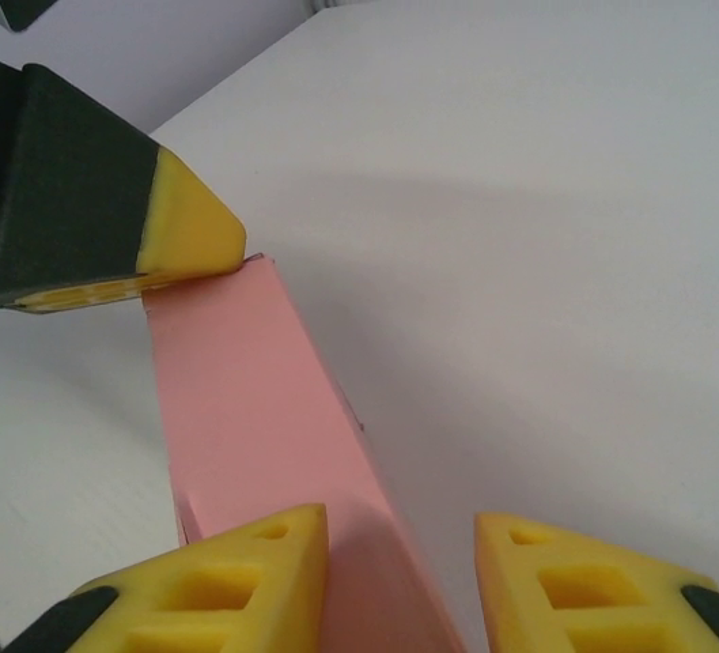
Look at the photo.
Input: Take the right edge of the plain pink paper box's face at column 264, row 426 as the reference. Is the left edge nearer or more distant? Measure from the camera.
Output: more distant
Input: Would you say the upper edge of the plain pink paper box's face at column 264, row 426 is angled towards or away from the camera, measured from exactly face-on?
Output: away from the camera
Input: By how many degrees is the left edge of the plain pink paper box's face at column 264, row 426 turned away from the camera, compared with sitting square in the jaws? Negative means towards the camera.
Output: 8
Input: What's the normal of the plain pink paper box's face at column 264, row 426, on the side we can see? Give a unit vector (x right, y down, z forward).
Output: (-0.20, -0.64, -0.74)
